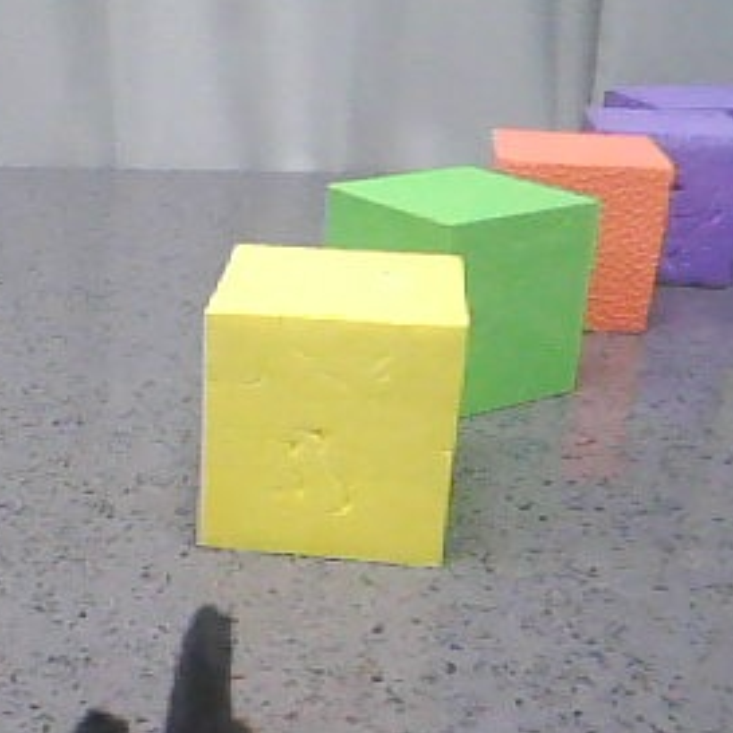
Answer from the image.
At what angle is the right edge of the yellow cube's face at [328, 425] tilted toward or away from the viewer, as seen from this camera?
4 degrees toward
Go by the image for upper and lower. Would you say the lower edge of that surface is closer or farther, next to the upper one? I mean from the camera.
farther
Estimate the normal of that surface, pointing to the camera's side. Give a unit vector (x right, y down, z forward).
[-0.03, 0.34, -0.94]
